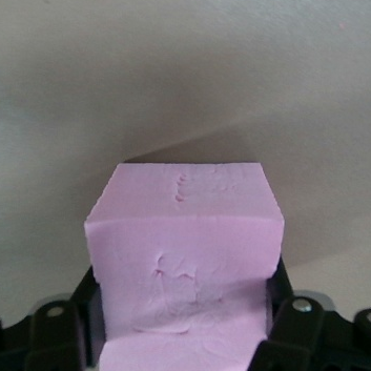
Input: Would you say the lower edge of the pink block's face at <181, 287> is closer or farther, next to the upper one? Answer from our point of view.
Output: Farther.
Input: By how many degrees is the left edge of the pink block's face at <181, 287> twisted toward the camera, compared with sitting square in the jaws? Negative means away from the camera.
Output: 3
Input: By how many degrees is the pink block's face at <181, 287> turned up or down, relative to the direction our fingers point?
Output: 6 degrees down.
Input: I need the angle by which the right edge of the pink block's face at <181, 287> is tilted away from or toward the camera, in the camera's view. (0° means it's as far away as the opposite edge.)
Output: 1 degree toward.
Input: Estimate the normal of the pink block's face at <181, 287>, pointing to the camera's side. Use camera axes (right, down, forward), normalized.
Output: x=-0.01, y=0.37, z=-0.93
